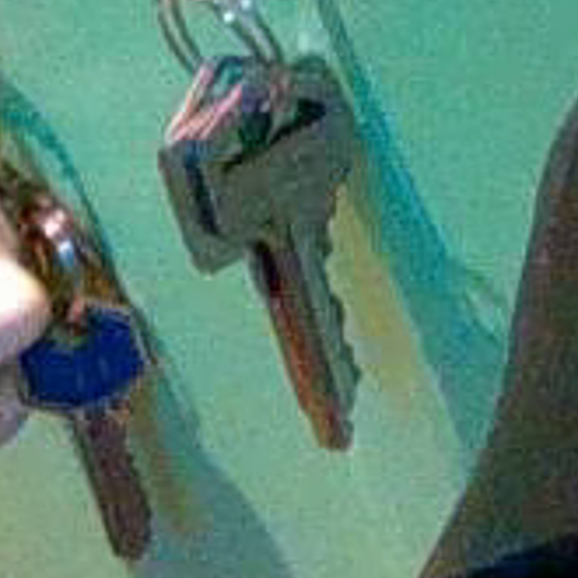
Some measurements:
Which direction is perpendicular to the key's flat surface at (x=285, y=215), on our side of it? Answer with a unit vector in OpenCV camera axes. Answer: (0.58, 0.30, -0.75)
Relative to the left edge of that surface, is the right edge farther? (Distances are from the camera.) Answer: Yes.
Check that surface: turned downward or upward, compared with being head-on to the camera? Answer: Downward.
